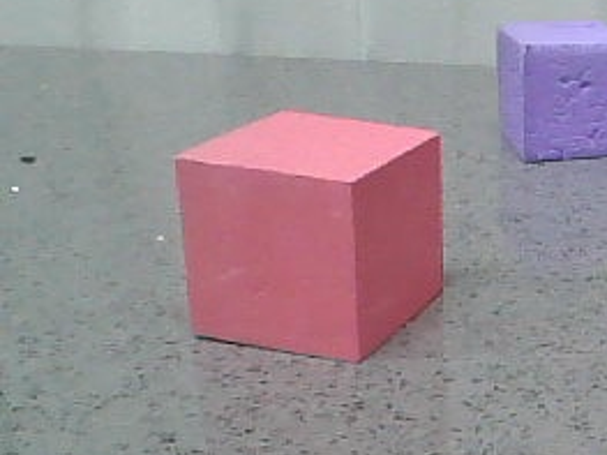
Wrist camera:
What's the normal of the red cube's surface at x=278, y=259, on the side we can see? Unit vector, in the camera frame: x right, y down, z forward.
x=-0.53, y=0.32, z=-0.79
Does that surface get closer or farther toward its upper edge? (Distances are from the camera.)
Closer.
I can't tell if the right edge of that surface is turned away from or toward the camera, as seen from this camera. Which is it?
Toward.
